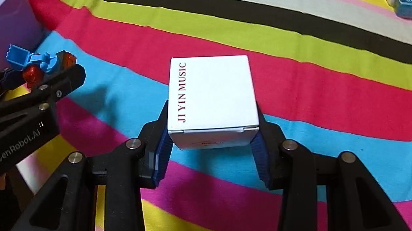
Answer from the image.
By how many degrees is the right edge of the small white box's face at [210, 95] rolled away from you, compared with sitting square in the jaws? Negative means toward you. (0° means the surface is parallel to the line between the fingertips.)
-1
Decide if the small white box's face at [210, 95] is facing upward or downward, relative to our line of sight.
upward
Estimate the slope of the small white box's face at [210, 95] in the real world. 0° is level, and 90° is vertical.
7 degrees
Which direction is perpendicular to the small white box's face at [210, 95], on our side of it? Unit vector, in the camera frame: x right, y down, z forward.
[-0.03, -0.32, -0.95]
